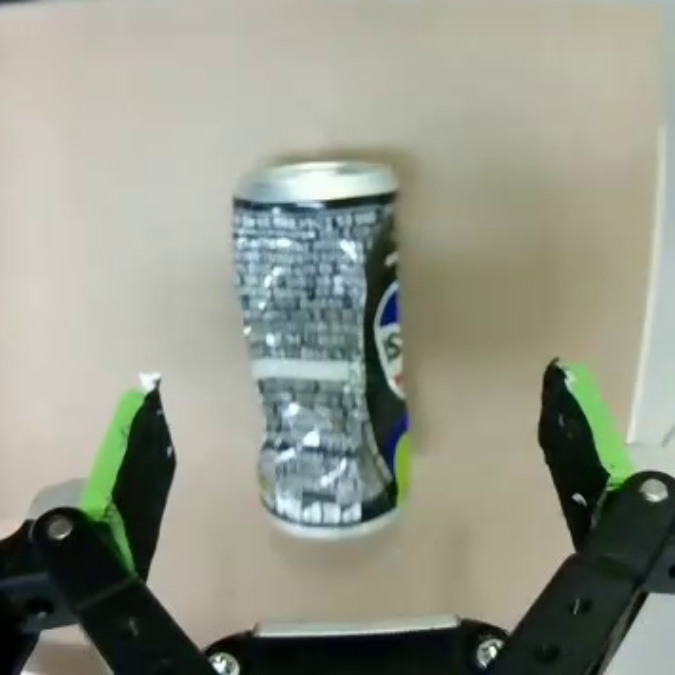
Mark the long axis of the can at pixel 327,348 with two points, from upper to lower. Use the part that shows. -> 310,162 and 344,535
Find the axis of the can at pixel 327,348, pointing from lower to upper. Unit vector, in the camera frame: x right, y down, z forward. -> (-0.08, -0.95, -0.29)
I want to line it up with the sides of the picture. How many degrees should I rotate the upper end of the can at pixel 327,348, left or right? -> Turn it 5 degrees right.
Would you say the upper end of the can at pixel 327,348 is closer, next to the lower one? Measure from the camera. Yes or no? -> Yes.
